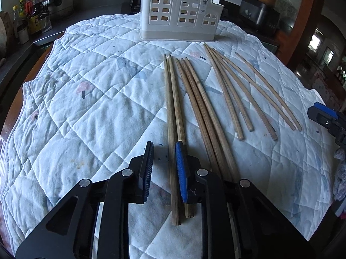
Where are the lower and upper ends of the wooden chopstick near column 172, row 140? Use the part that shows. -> column 175, row 225 and column 166, row 54
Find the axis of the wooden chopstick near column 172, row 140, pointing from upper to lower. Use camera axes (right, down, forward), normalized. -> x=0.05, y=0.87, z=-0.49
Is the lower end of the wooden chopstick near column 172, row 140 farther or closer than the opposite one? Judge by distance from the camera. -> closer
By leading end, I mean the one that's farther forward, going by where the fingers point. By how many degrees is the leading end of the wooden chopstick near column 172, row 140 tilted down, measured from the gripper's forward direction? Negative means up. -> -37
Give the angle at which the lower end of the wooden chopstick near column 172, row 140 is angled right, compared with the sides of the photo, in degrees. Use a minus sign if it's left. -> 3
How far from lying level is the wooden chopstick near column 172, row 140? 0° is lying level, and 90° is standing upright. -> 1 degree
